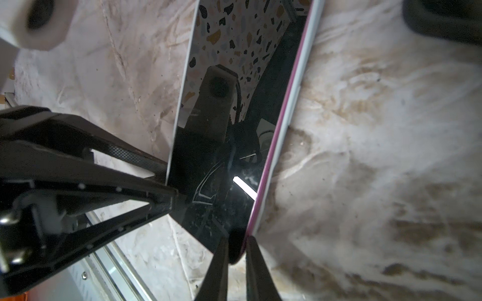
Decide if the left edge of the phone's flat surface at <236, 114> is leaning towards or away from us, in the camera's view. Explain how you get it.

Normal (right, down, forward): x=-0.42, y=0.04, z=-0.91
Result: Away from us.

